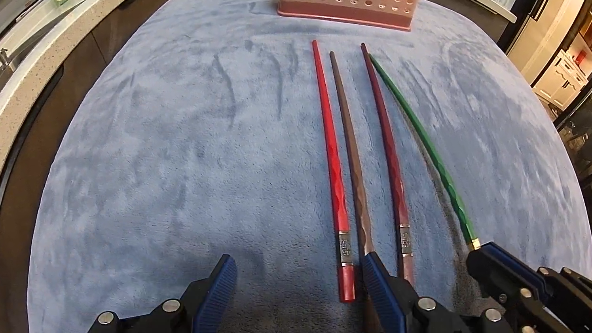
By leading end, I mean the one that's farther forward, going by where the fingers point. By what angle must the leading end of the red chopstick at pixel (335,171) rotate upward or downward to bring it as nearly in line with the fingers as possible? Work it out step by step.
Ends: upper (314,40); lower (347,303)
Axis, lower to upper (right, down, forward): x=-0.04, y=-0.86, z=0.51
Fingers: x=0.00, y=-0.16, z=0.99
Result: Turn it 50° downward
